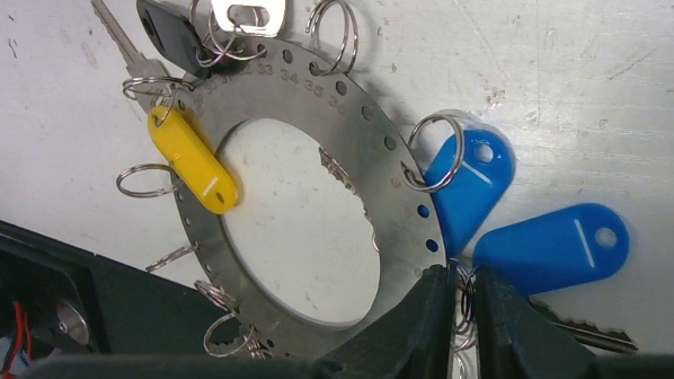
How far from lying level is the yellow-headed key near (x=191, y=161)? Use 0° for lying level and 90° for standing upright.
3 deg.
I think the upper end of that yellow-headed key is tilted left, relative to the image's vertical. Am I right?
Yes.
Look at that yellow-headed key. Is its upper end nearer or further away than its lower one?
Further away.
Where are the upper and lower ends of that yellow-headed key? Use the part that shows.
(x=152, y=108) and (x=228, y=210)
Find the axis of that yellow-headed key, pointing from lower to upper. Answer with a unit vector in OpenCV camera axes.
x=-0.57, y=-0.82, z=0.08
